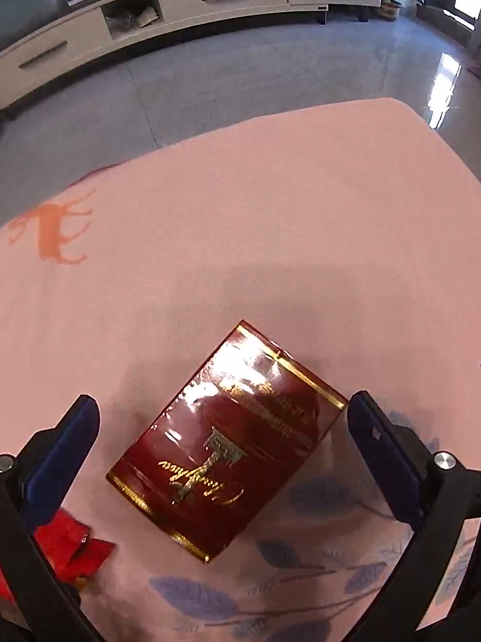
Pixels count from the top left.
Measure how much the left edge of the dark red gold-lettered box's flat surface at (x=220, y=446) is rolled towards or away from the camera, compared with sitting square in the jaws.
away from the camera by 5°

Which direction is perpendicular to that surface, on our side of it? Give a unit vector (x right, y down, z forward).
(-0.04, -0.29, -0.96)

